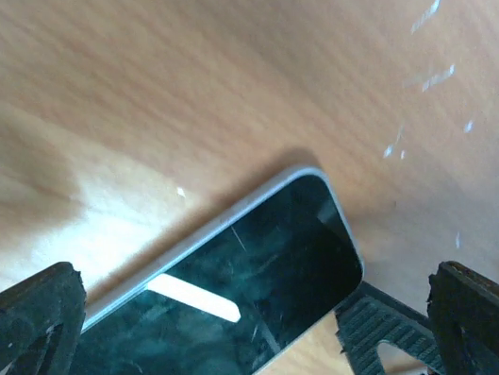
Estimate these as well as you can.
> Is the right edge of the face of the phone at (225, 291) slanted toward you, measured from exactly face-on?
Nope.
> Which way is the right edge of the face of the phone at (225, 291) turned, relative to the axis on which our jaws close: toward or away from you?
Away from me.
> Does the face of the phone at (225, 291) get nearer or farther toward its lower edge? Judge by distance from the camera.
Farther.
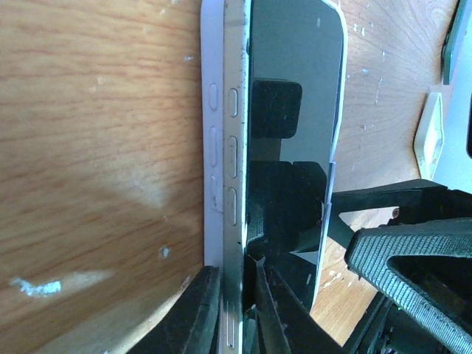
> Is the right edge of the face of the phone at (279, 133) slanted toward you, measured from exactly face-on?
Nope.
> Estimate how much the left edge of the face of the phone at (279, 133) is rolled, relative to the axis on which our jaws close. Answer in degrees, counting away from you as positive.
-48
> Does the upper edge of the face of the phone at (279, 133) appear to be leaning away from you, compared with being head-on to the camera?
Nope.
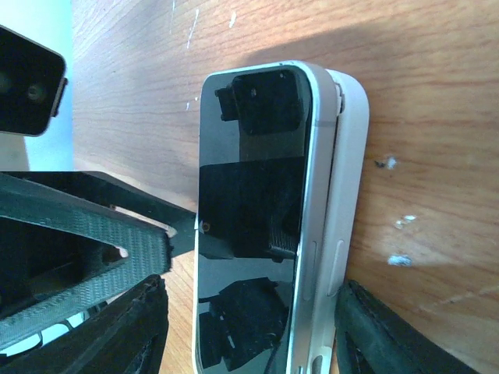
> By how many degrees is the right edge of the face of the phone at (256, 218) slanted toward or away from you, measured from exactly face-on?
47 degrees toward me.
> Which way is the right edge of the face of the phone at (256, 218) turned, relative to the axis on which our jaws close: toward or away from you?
Toward me.
